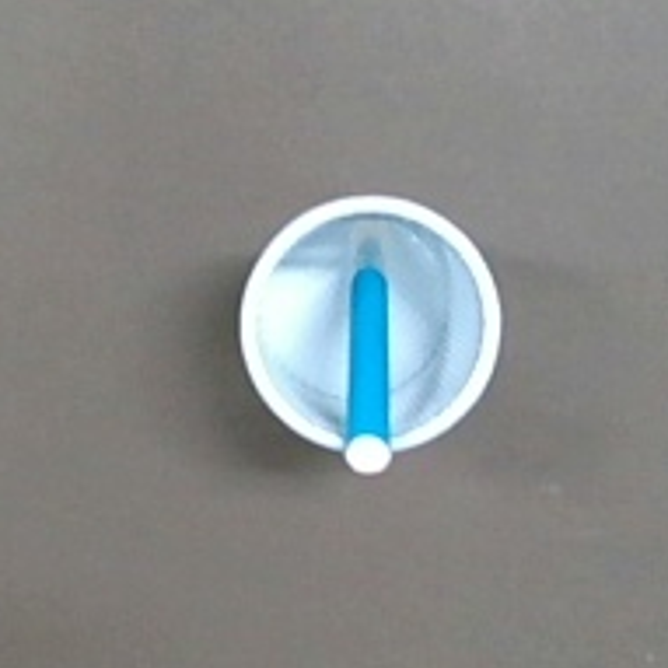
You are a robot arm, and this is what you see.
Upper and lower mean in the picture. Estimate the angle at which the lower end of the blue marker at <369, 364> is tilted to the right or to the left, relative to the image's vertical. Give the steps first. Ends: lower <368, 473>; upper <369, 253>
Result: 0 deg.
